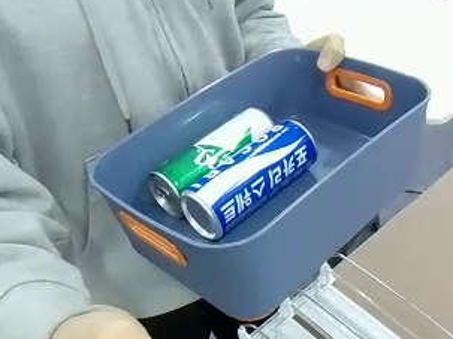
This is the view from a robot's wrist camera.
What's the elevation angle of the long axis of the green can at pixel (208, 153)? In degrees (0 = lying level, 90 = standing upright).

0°

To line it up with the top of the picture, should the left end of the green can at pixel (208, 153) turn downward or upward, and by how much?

turn it 36° upward

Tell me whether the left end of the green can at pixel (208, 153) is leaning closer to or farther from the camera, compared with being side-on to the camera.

closer to the camera

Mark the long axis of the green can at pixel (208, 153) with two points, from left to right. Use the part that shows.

(151, 195) and (266, 112)

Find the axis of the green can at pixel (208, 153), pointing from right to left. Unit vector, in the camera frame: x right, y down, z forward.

x=-0.70, y=0.54, z=-0.46

